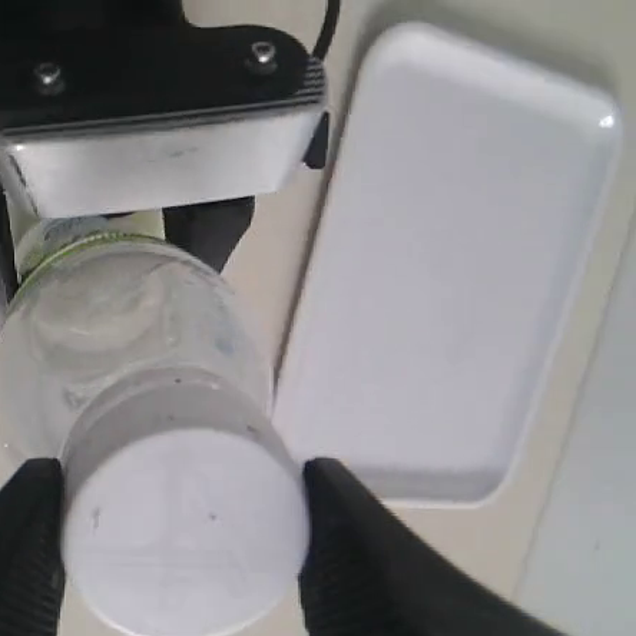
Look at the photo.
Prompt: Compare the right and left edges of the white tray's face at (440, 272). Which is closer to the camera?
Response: The left edge.

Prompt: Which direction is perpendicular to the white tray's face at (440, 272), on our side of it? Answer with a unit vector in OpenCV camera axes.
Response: (0.54, 0.24, -0.80)

